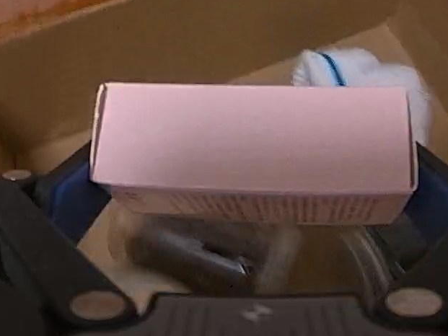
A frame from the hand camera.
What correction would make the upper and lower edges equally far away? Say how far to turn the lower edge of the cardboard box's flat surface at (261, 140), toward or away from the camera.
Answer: turn it 17 degrees away from the camera
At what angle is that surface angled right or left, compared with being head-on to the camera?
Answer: 3 degrees left
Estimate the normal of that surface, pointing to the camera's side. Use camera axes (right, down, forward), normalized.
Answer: x=-0.12, y=-0.25, z=-0.96
